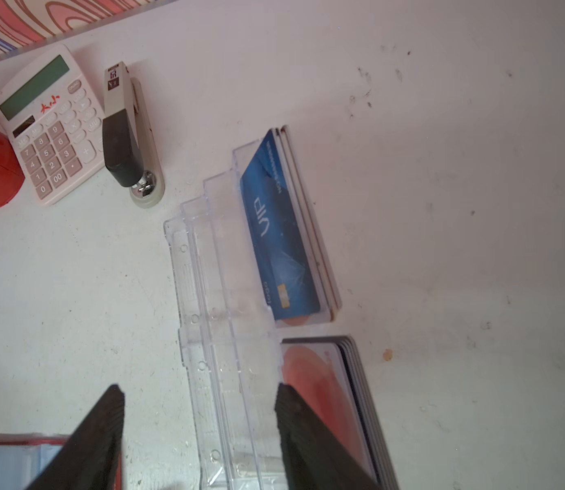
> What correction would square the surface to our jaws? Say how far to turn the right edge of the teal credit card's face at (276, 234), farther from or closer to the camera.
Turn it farther from the camera by 75°.
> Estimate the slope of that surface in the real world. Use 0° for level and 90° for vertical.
59°.
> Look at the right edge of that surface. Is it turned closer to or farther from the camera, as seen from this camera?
Closer.
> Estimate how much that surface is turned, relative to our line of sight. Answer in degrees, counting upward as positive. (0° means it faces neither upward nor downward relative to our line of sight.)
-7
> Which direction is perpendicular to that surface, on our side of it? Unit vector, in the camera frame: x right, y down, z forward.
[-0.84, 0.08, -0.54]
